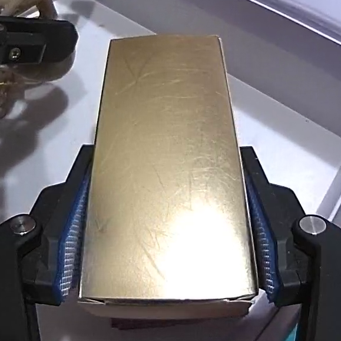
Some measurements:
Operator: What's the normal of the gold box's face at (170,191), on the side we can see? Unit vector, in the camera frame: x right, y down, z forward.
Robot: (-0.05, -0.49, -0.87)
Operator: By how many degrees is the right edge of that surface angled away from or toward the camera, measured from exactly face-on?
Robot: 3 degrees toward.
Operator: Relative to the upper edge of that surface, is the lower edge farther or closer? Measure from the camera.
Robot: Closer.
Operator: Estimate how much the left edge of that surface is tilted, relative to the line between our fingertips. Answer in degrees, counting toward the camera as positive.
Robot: -3
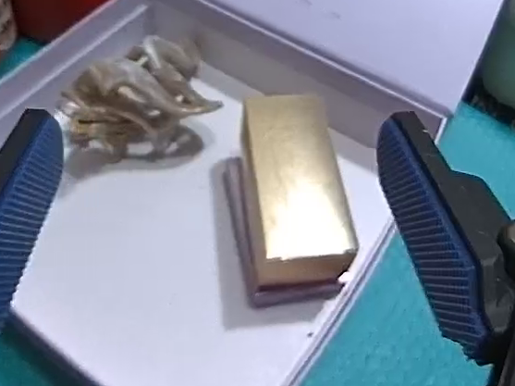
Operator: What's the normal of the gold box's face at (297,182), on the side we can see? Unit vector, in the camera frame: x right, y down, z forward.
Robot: (0.07, -0.51, -0.86)
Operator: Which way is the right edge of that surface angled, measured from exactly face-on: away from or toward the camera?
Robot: Away.
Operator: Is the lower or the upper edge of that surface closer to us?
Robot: Lower.
